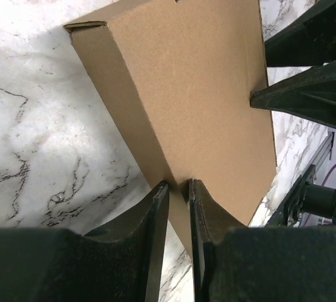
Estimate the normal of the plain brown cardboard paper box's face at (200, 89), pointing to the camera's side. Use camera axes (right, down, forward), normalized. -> [0.73, 0.15, -0.66]
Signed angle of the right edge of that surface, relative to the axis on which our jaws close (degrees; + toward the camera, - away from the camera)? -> -52
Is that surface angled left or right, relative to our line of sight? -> right
